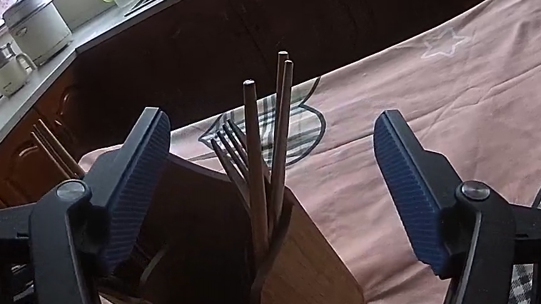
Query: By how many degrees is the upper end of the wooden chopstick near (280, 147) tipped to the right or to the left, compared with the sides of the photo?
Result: 4 degrees to the right
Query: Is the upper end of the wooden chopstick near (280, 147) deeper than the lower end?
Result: no
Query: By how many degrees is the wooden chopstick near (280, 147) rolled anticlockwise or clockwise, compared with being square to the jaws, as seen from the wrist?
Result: 3 degrees clockwise
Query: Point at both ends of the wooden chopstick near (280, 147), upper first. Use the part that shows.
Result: (286, 58) and (273, 236)
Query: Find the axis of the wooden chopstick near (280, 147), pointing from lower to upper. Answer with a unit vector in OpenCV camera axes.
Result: x=0.06, y=-0.87, z=-0.49
